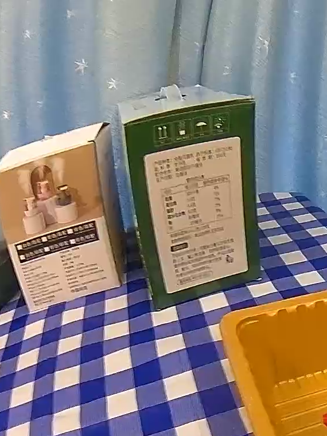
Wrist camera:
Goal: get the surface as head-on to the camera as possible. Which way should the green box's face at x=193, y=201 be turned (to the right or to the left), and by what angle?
Turn it 12 deg left.
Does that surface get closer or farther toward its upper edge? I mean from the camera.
Closer.
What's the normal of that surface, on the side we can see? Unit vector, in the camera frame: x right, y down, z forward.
x=0.14, y=0.33, z=-0.93
